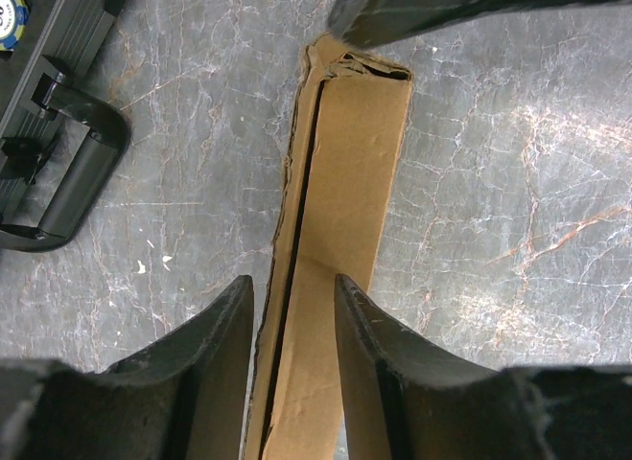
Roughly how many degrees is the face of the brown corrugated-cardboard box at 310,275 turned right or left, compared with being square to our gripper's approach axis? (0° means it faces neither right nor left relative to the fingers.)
0 deg
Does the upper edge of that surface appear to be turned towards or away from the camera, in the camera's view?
Towards
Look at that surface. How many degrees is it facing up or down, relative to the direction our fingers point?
Up by 39 deg
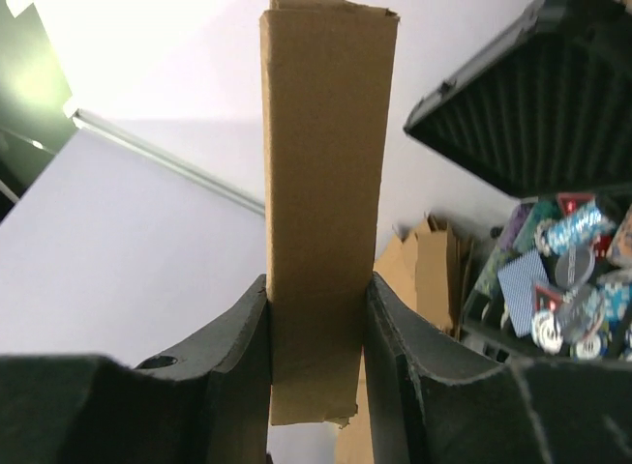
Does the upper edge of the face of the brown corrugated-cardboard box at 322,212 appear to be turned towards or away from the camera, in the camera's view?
Towards
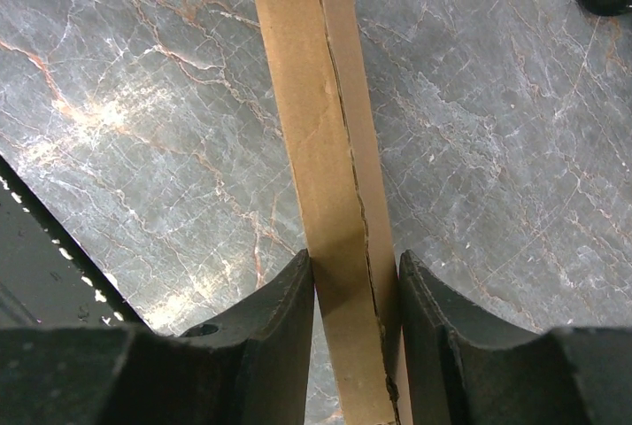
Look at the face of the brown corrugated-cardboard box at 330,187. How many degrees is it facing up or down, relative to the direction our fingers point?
Up by 36 deg
